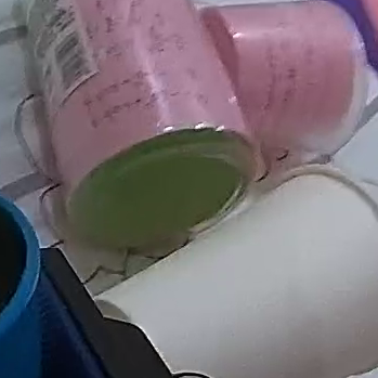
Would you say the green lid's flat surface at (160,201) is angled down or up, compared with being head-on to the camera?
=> down
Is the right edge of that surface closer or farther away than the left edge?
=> farther away
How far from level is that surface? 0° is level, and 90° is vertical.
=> 89 degrees
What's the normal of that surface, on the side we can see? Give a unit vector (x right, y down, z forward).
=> [0.28, 0.82, -0.50]
